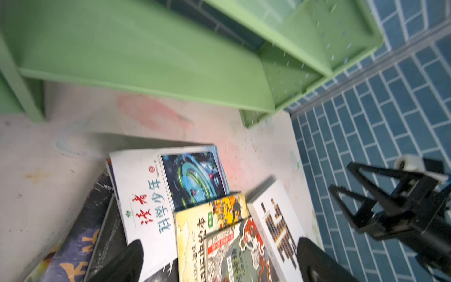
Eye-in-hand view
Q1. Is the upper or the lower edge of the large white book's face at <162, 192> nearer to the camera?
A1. lower

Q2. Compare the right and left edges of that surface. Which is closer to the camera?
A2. left

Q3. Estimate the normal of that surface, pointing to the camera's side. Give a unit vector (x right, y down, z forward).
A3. (0.75, -0.37, -0.54)

